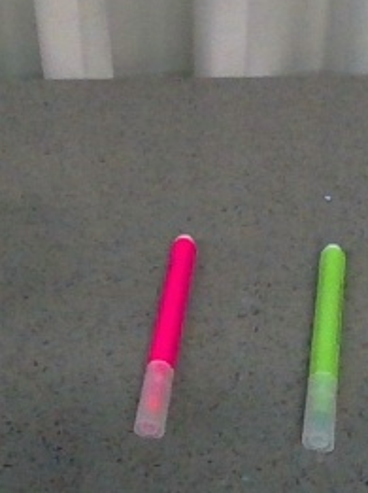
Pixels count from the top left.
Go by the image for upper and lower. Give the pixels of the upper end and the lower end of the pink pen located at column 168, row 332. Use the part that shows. column 187, row 235 and column 148, row 438
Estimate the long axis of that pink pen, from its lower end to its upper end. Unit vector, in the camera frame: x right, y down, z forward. x=0.15, y=-0.73, z=0.67
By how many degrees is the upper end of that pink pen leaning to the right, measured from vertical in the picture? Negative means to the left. 11
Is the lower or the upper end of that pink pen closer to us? The lower end
